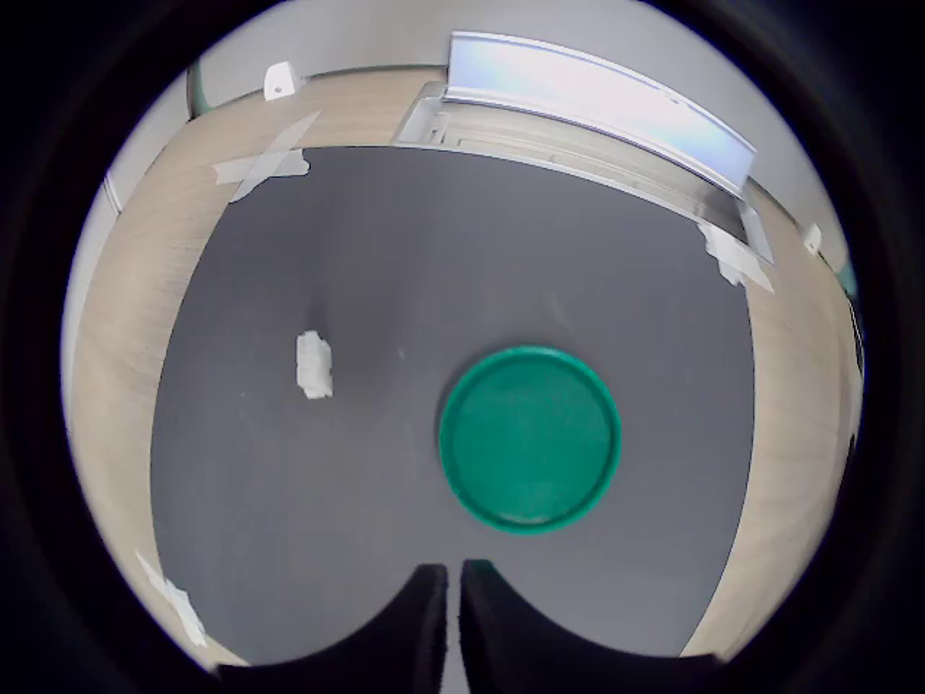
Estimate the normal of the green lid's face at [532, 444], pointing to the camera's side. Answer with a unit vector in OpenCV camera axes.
(0.04, -0.32, -0.95)
